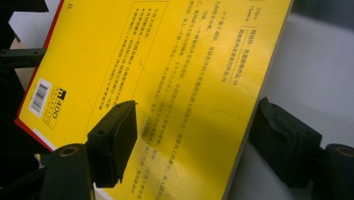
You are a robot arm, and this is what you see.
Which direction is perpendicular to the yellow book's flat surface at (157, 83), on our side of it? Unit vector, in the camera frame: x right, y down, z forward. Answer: [-0.46, -0.14, -0.87]
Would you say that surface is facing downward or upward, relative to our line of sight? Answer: Up.
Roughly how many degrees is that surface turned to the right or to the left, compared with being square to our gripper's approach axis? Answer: Left by 31°.
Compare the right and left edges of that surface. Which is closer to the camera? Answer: Right.
